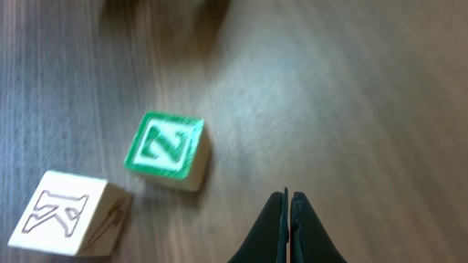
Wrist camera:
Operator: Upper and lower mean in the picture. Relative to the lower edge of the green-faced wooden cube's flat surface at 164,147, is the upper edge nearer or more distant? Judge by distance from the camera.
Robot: more distant
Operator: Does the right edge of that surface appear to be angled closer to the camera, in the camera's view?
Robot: yep
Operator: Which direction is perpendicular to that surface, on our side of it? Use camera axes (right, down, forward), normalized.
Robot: x=-0.09, y=-0.34, z=-0.94
